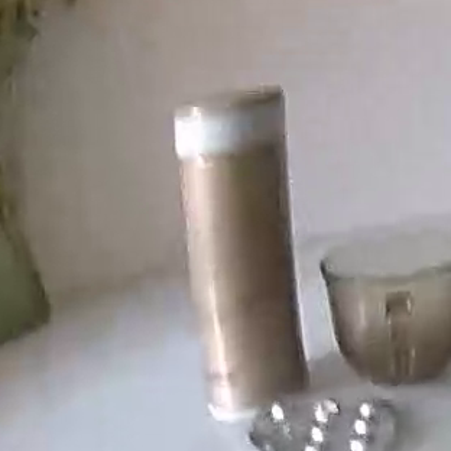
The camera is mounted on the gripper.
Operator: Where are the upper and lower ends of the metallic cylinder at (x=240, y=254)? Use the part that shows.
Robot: (x=230, y=95) and (x=262, y=413)
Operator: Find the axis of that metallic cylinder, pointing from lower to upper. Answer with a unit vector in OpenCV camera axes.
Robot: [-0.15, -0.97, -0.21]
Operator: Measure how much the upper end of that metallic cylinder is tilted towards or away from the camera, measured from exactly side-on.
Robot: 15° towards.
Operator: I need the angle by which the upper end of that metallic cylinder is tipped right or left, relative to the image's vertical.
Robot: 6° left.
